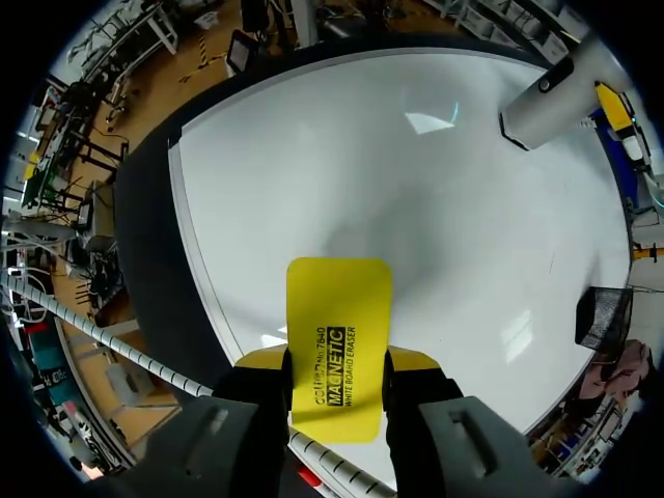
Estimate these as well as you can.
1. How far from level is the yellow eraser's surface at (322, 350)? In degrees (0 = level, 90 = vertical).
5 deg.
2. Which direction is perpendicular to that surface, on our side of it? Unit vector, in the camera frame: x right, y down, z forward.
x=0.01, y=-0.13, z=-0.99
